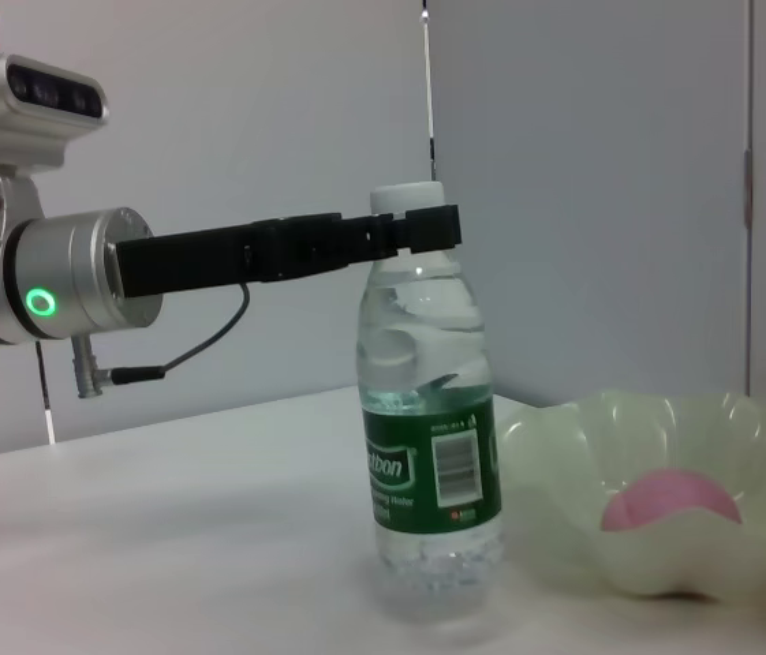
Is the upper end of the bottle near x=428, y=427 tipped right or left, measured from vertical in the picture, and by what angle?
Left by 5 degrees
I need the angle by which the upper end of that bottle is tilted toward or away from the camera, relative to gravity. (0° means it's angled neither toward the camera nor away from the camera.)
0 degrees
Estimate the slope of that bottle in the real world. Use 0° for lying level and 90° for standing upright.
89 degrees
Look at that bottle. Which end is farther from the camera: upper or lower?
Lower
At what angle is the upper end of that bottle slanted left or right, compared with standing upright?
Left by 1 degree
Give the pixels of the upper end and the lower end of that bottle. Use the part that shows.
x=413, y=250 and x=444, y=615
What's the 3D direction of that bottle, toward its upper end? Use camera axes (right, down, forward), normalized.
(-0.09, -0.98, -0.17)
